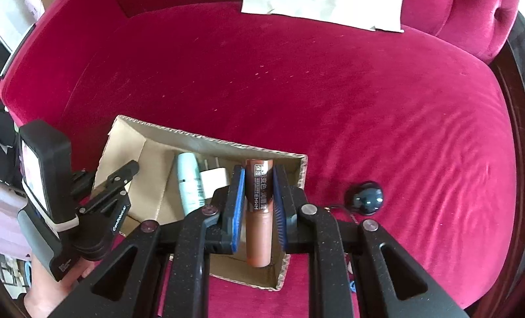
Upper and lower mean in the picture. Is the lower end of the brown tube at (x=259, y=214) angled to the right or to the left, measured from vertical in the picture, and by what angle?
1° to the right
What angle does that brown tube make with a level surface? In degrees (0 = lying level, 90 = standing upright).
24°
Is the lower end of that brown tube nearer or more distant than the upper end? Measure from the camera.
more distant
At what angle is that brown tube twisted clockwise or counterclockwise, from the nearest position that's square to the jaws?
1° counterclockwise
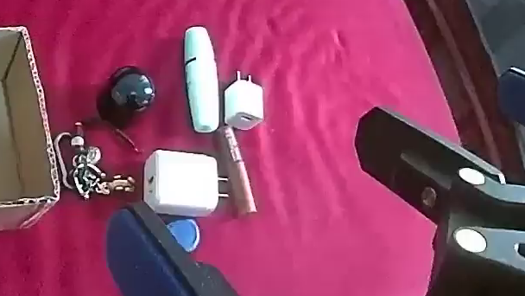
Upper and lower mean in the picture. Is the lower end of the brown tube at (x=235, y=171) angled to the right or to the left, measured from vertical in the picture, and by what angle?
16° to the right
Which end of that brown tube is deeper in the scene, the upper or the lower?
the upper end
